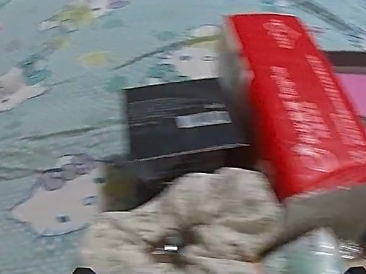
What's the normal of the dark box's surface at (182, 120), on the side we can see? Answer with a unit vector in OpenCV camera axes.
[-0.03, -0.68, -0.73]
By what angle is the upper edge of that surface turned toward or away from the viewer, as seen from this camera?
46 degrees away
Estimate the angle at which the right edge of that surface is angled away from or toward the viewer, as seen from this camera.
3 degrees toward
